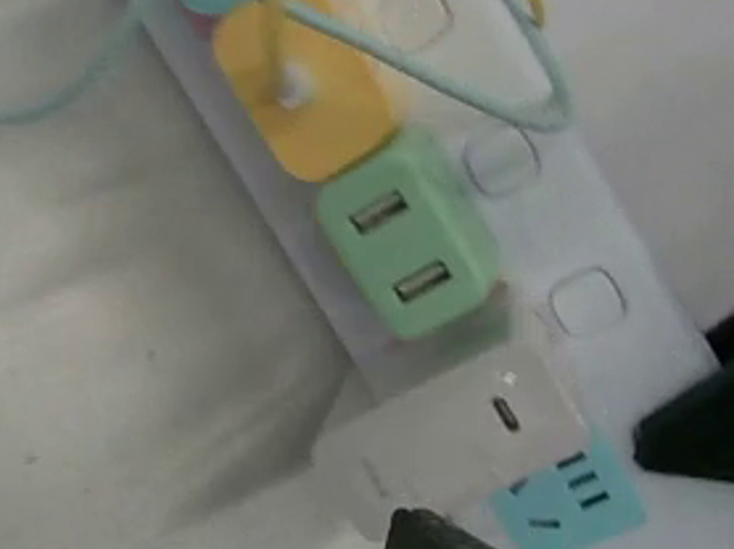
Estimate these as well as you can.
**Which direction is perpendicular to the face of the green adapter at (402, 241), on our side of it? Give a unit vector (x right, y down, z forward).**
x=-0.09, y=0.23, z=-0.97

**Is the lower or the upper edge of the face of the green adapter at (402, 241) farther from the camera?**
Lower.

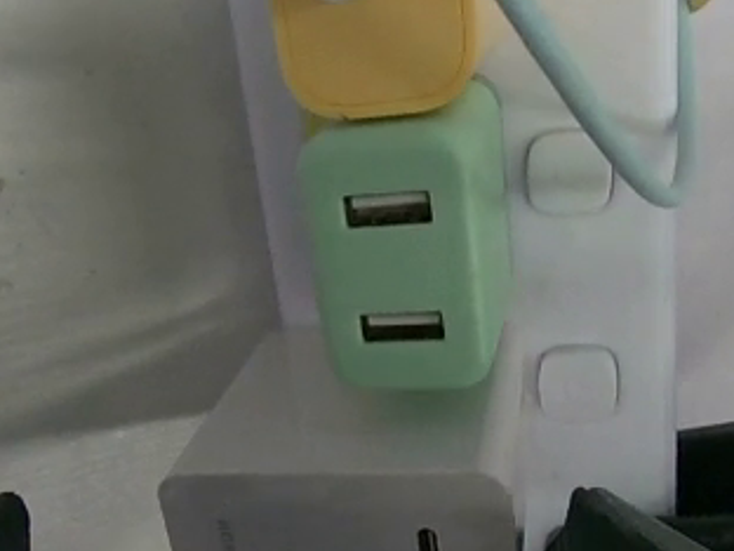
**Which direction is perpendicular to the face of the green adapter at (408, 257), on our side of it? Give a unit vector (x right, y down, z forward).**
x=-0.17, y=0.38, z=-0.91

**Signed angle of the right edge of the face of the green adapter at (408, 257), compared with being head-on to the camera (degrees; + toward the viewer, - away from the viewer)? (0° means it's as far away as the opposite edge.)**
8

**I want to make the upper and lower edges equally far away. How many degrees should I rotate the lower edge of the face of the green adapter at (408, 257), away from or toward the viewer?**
Turn it toward the viewer by 21 degrees.

